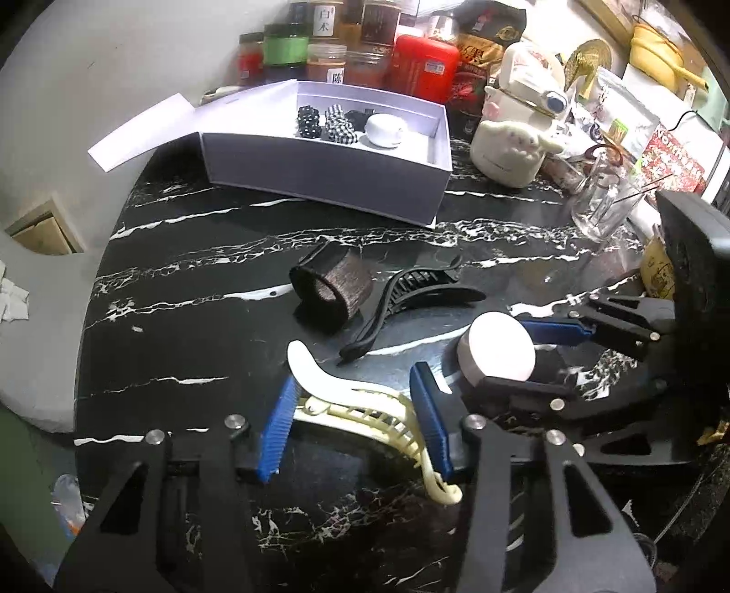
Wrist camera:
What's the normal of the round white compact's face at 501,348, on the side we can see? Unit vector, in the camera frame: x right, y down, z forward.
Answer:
[0.12, -0.56, -0.82]
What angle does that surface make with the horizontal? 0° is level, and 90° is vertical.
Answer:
1°.
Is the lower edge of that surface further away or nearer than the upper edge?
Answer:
Nearer.
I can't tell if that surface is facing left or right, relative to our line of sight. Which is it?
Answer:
Right.
